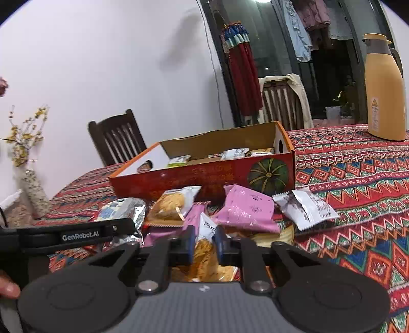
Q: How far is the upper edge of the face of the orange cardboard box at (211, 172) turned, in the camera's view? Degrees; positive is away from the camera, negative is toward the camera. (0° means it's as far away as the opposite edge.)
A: -28
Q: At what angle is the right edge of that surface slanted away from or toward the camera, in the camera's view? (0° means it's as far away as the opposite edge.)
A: toward the camera by 14 deg
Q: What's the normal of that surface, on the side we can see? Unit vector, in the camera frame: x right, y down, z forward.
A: (-0.25, 0.43, -0.87)
